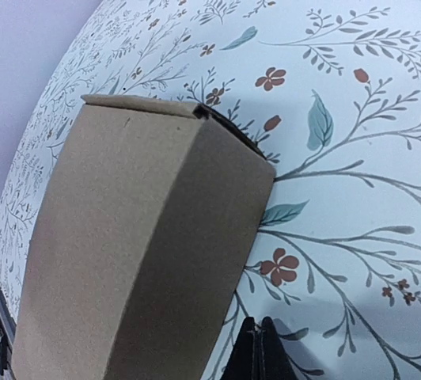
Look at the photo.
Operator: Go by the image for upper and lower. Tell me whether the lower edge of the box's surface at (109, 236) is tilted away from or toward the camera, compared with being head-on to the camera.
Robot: Toward
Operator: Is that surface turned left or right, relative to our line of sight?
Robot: Left
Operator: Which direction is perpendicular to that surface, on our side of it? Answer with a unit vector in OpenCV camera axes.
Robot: x=-0.53, y=-0.30, z=-0.79
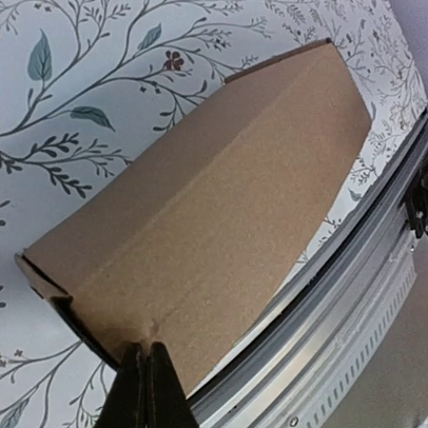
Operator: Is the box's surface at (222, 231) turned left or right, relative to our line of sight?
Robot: Right
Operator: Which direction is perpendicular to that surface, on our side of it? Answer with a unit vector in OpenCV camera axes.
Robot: x=0.57, y=-0.07, z=-0.82
